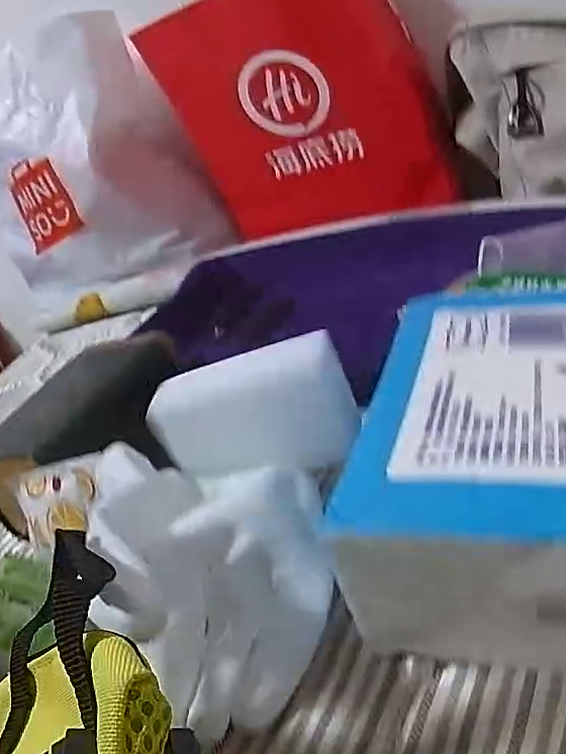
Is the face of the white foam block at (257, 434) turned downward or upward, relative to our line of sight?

down

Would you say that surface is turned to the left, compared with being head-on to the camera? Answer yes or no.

yes

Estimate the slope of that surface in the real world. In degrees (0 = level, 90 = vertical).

66 degrees

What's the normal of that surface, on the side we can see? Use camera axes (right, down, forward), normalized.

x=-0.28, y=0.13, z=-0.95

